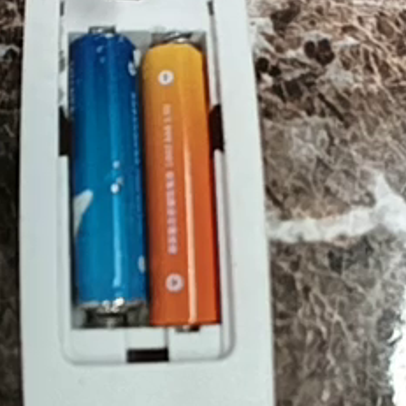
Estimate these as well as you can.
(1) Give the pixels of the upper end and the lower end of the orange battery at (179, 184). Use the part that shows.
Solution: (171, 43) and (185, 326)
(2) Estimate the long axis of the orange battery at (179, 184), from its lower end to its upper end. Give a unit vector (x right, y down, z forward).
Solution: [-0.05, -0.98, 0.21]
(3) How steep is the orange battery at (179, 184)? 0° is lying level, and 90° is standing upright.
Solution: 0 degrees.
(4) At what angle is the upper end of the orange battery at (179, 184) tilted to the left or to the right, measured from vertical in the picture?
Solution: Left by 3 degrees.
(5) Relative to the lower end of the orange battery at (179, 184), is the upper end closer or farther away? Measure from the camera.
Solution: Farther away.
